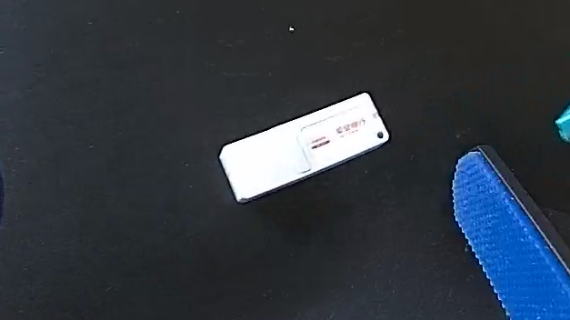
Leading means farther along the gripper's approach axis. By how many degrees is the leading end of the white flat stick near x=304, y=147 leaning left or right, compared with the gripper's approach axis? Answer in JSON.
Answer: {"direction": "right", "degrees": 70}
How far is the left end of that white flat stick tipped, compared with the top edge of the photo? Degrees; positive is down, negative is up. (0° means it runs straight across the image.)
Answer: 22
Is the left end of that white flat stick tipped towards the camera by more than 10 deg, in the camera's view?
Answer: Yes.
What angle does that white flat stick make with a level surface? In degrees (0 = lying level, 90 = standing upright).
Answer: 1 deg.
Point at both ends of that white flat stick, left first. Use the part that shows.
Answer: x=225, y=177 and x=381, y=115
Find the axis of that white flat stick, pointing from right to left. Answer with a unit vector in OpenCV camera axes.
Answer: [-0.89, 0.35, -0.28]
